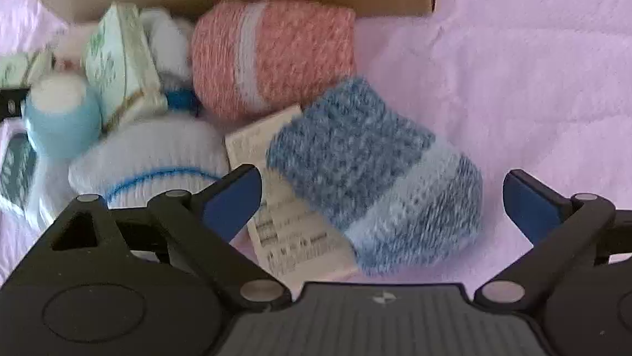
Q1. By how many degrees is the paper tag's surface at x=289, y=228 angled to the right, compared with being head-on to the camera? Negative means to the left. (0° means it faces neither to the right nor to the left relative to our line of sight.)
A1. -22

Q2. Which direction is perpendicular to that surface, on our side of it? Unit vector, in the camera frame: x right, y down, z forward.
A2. (-0.31, -0.24, -0.92)

